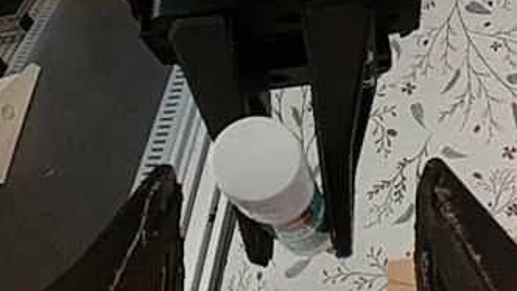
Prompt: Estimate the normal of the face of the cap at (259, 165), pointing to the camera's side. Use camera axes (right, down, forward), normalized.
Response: [-0.24, -0.23, -0.94]

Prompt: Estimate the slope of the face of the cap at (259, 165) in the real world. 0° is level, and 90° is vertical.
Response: 20°

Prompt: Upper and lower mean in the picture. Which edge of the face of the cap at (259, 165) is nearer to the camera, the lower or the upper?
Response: the lower edge

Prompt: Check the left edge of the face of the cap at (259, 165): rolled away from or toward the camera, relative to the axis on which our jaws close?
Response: away from the camera

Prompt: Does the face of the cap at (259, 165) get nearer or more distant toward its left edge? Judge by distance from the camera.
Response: more distant

